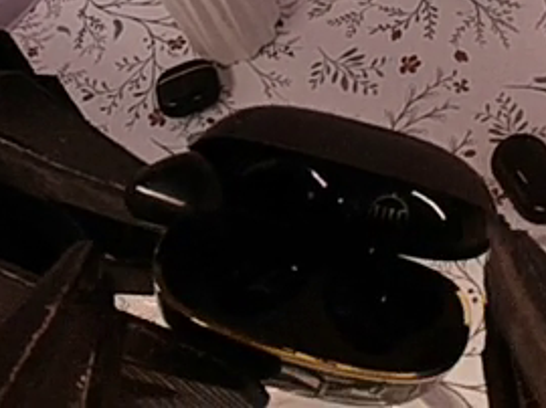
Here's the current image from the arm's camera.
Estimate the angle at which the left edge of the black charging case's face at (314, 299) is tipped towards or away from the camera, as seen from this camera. Towards the camera by 5°.
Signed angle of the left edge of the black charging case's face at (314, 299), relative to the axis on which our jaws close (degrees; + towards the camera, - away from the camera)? 4
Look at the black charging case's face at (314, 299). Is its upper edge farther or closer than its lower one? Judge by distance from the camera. Farther.
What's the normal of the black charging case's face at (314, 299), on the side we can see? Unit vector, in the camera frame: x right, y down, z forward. [0.03, -0.41, -0.91]
